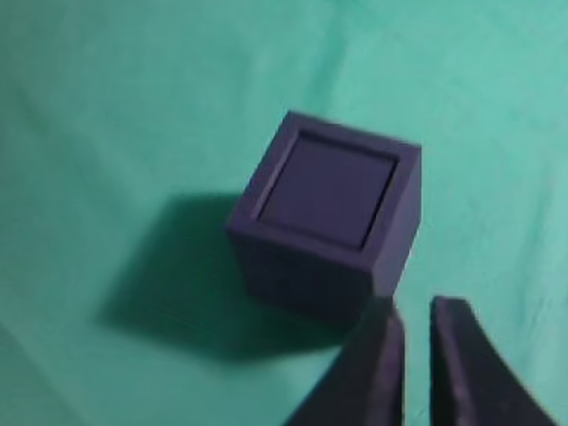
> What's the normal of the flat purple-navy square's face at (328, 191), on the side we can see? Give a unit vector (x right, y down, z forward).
x=-0.12, y=-0.54, z=-0.84
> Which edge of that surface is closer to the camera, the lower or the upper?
lower
